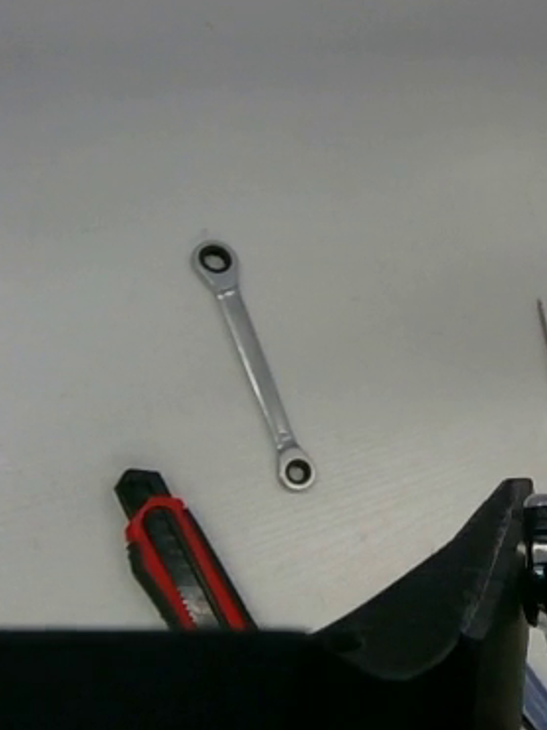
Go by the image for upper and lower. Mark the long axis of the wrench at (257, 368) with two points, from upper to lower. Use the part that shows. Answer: (209, 240) and (303, 490)
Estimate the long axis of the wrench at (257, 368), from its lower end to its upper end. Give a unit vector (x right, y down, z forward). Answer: (-0.32, -0.92, 0.23)
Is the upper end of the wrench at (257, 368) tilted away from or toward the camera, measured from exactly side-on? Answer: Away.
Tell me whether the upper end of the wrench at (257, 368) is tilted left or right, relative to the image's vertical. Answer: Left.
